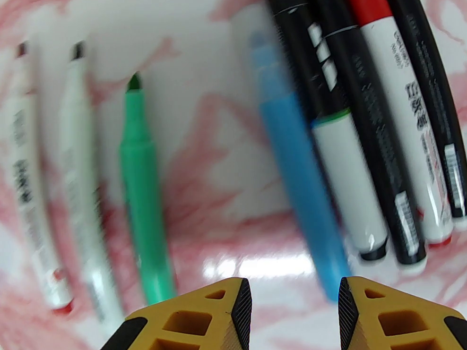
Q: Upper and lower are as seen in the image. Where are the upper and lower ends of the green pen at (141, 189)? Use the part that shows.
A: (135, 73) and (163, 303)
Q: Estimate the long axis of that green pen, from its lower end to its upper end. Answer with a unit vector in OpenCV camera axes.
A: (-0.06, -0.98, -0.18)
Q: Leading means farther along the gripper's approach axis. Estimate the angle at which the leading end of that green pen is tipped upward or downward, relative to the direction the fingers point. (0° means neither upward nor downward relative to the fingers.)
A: up by 66 deg
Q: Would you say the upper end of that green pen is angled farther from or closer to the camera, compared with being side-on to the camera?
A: closer
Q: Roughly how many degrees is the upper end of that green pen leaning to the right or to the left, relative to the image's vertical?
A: left by 7 deg
